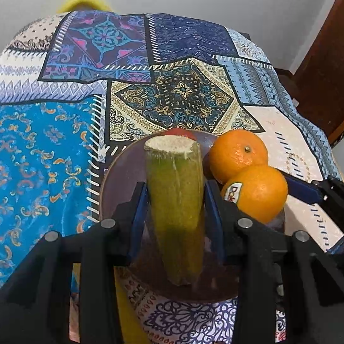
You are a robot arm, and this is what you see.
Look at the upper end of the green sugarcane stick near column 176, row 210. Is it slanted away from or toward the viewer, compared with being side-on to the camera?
Toward
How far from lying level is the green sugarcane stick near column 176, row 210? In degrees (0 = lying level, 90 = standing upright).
48 degrees
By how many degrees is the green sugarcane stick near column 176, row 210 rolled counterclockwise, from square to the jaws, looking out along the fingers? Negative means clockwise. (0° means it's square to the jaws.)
4
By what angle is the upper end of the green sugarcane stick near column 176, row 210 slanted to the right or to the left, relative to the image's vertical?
Left by 5 degrees
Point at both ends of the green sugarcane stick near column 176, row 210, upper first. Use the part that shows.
column 169, row 134 and column 182, row 284
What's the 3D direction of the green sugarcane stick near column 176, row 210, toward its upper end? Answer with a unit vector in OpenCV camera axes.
[-0.08, -0.93, -0.35]
